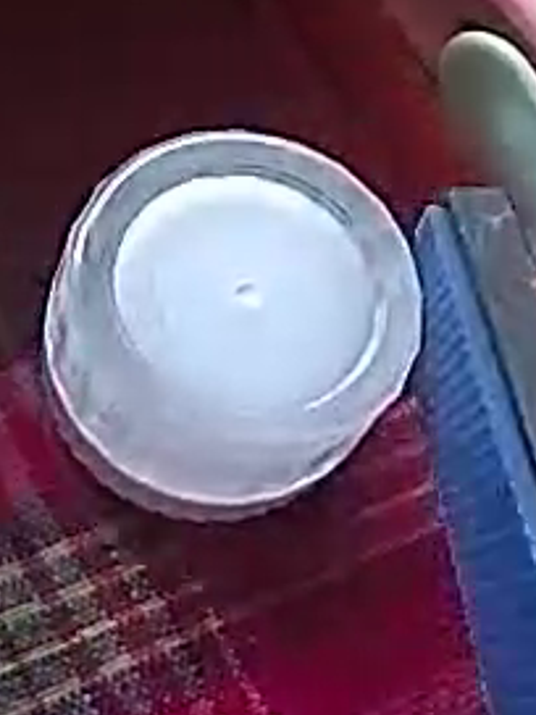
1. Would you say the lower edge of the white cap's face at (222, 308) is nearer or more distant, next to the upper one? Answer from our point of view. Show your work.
Normal (right, down, forward): x=0.22, y=-0.24, z=-0.95
Result: Nearer.
